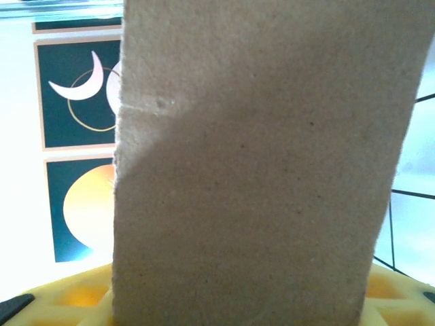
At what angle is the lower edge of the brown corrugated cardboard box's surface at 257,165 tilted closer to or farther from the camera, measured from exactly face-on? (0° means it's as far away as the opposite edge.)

farther by 4°

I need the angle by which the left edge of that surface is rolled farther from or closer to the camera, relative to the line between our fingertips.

farther by 3°

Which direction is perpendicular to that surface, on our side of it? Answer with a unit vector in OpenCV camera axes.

(-0.07, 0.06, -1.00)

